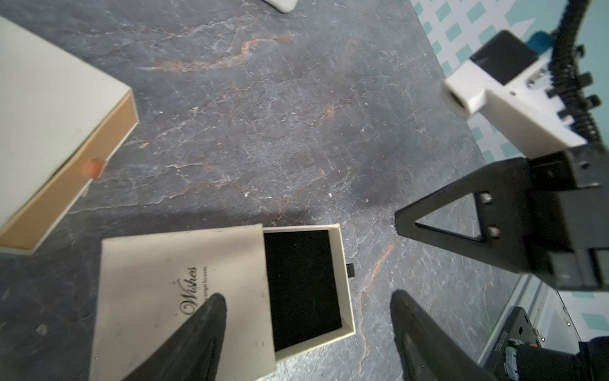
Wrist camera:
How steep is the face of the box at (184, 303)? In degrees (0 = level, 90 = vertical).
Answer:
1°
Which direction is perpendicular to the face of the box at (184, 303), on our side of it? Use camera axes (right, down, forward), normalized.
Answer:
x=0.49, y=-0.31, z=-0.81
